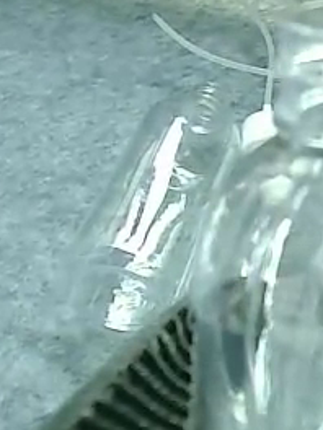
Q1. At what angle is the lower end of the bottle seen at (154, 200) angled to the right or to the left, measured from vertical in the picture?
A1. left by 24 deg

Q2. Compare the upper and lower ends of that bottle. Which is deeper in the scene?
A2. upper

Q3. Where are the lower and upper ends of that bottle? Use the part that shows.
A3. (97, 325) and (208, 82)

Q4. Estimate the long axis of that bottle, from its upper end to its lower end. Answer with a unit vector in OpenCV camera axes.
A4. [-0.28, 0.69, -0.67]

